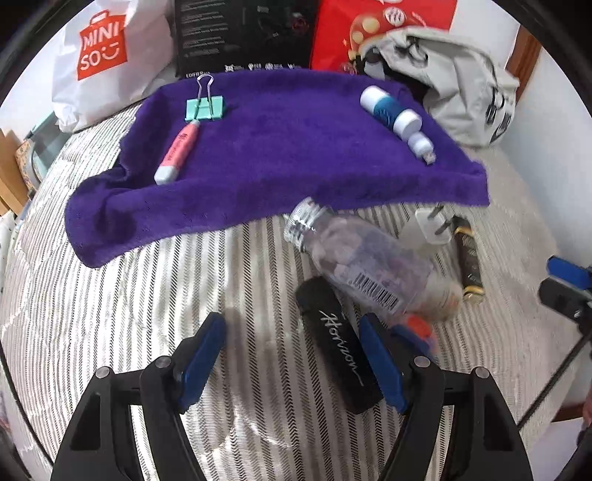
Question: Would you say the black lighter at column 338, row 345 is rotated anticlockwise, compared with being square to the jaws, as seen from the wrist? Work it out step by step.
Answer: Ends: upper column 305, row 281; lower column 370, row 408
Axis, lower to upper (right, down, forward): [-0.42, -0.77, 0.48]
Fingers: [-0.03, -0.19, 0.98]
Result: yes

